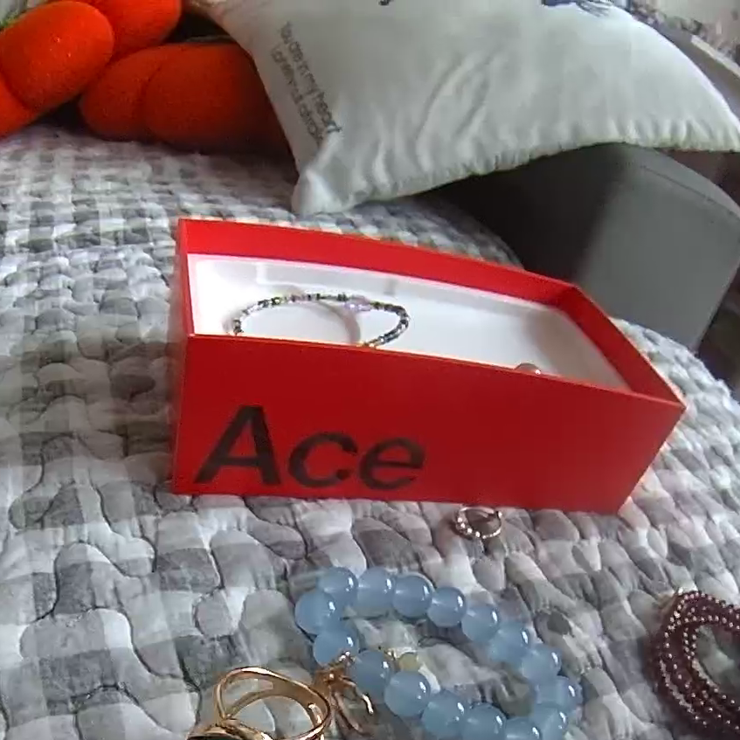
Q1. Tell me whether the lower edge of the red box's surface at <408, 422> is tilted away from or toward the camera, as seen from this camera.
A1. Away

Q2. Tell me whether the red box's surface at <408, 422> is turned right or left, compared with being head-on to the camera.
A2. Right

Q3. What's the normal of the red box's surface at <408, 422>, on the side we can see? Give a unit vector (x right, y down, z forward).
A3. [0.24, 0.56, -0.80]

